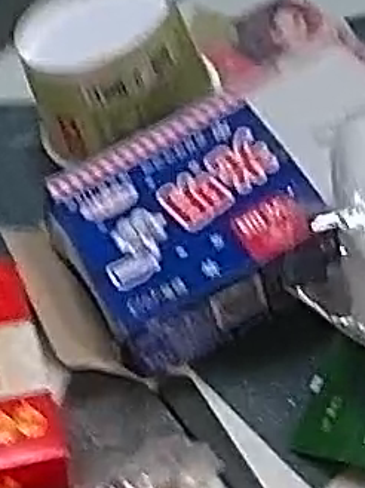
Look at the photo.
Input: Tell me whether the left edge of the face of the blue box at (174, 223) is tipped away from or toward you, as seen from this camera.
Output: Away from me.
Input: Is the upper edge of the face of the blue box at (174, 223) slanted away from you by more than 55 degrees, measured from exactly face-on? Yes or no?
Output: No.
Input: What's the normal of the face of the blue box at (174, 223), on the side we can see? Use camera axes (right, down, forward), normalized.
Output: (-0.18, -0.58, -0.80)
